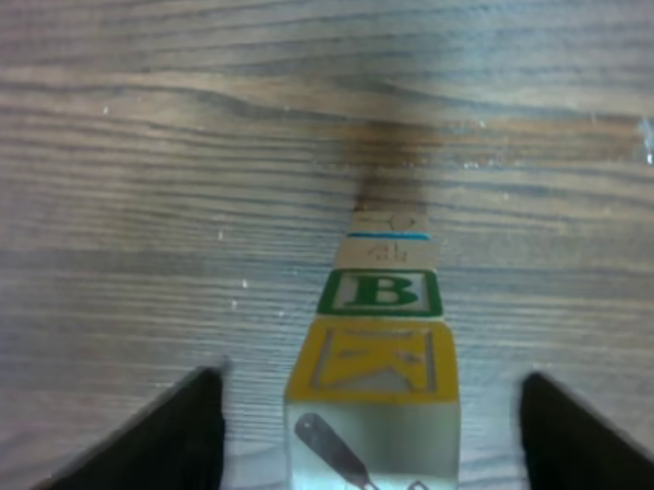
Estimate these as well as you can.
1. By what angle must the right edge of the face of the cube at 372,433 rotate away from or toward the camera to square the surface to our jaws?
turn it 3 deg away from the camera
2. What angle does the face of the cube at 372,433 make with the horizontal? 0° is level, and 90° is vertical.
2 deg
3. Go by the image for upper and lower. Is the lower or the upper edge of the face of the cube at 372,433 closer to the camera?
the upper edge
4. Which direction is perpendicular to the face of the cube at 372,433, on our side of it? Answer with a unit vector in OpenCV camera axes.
(-0.16, 0.31, -0.94)
